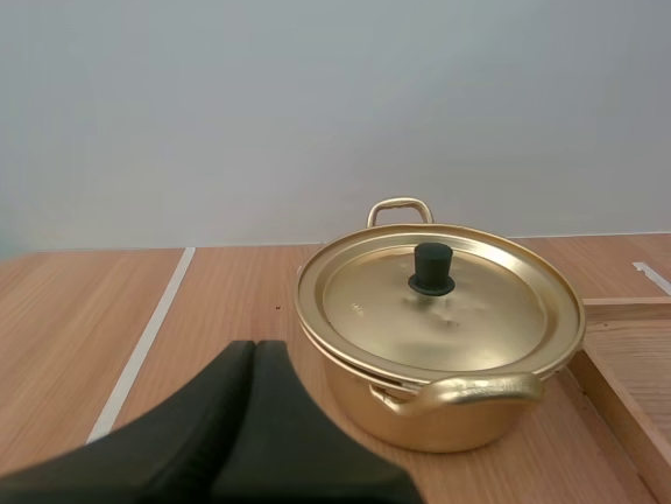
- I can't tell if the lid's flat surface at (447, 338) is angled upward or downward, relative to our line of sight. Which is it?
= up
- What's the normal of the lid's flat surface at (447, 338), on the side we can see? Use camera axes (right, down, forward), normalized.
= [-0.02, -0.87, -0.50]
